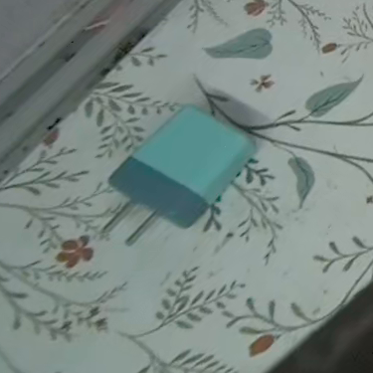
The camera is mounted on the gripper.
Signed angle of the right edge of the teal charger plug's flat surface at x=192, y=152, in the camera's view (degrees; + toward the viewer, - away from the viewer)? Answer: 5
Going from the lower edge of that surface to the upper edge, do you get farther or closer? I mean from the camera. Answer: Farther.
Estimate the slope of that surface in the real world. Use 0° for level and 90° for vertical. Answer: 11 deg.
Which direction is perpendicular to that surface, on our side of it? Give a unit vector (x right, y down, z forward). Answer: [-0.08, -0.30, -0.95]
